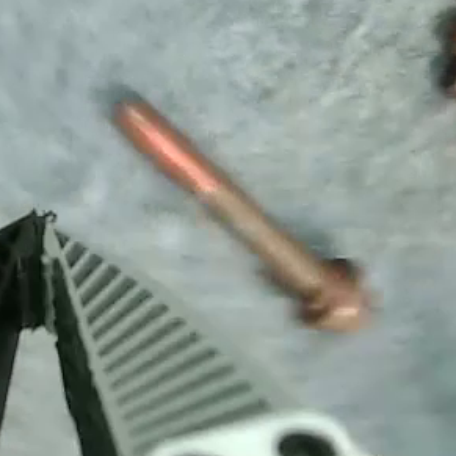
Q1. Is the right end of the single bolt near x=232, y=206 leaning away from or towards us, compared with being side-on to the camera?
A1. Away from us

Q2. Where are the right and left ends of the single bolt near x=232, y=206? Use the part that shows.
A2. x=359, y=325 and x=117, y=100

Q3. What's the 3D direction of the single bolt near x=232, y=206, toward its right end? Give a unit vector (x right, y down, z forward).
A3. [0.68, 0.63, 0.37]

